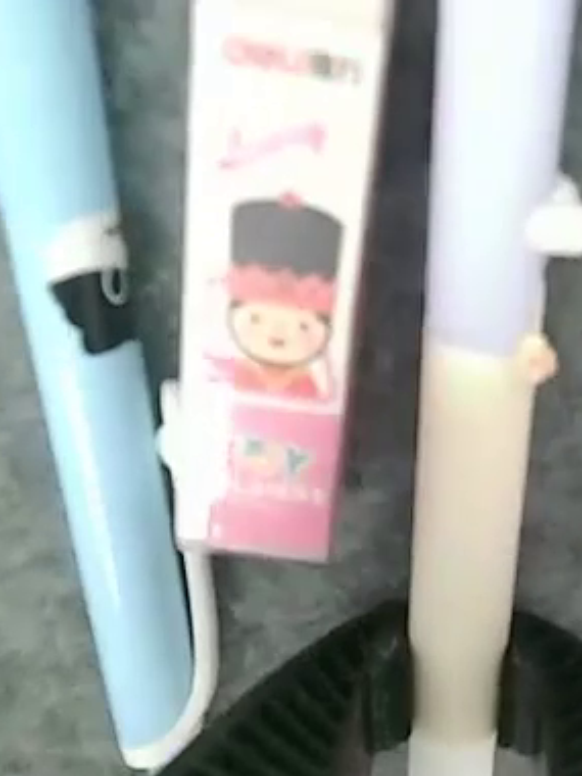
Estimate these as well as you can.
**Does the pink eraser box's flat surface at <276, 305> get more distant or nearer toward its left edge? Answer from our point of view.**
More distant

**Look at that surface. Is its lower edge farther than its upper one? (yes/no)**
Yes

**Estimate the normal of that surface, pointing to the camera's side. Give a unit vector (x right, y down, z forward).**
(-0.21, 0.33, -0.92)

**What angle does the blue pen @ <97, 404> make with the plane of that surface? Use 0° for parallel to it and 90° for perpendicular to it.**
1°

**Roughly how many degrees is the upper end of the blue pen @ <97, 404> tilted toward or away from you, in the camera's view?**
Toward by 23°

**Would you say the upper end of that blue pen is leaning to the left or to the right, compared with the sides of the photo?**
Left

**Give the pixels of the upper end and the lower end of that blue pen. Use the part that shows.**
<20, 0> and <167, 763>

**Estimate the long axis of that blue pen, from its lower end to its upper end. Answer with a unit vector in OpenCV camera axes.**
(-0.08, -0.94, -0.34)

